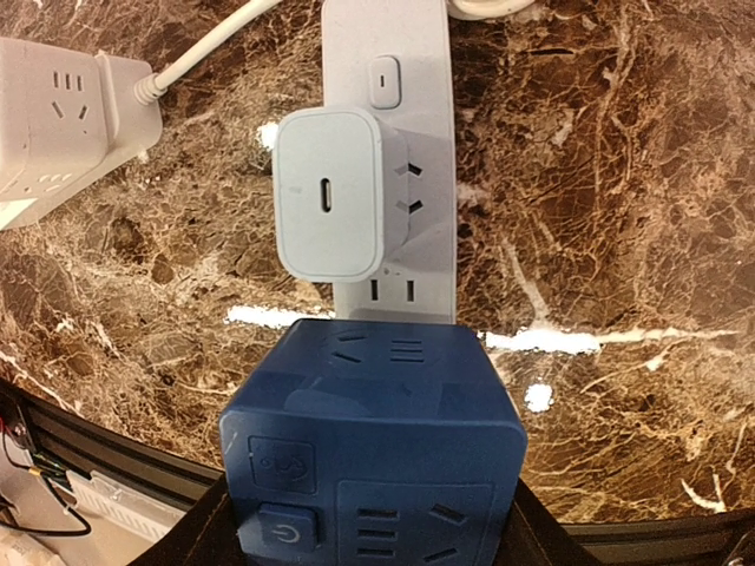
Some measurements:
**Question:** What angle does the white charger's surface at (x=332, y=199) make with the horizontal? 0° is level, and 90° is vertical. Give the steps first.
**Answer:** Normal (right, down, forward): x=-0.20, y=0.26, z=-0.95
Up: x=-0.22, y=0.25, z=-0.94
Result: 1°.

